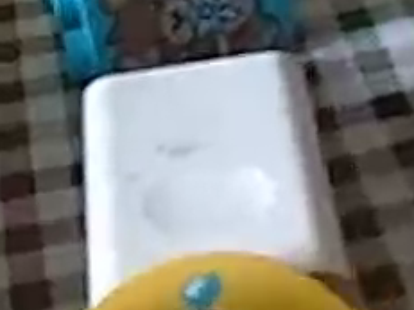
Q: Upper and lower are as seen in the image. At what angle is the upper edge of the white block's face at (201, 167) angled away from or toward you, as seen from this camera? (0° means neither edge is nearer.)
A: 41 deg away.
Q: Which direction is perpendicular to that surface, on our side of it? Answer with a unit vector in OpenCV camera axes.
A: (-0.14, -0.66, -0.73)
